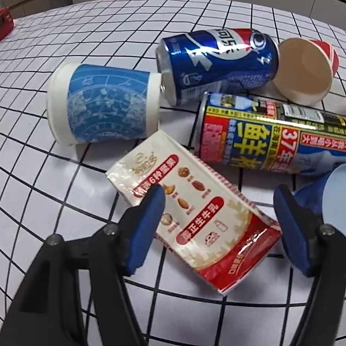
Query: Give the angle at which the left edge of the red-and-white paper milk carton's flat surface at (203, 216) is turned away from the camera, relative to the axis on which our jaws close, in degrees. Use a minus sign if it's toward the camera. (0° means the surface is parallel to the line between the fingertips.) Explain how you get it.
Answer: Normal (right, down, forward): [-0.13, -0.33, -0.94]
Line between the fingertips: [0.98, 0.02, -0.19]
Result: -2
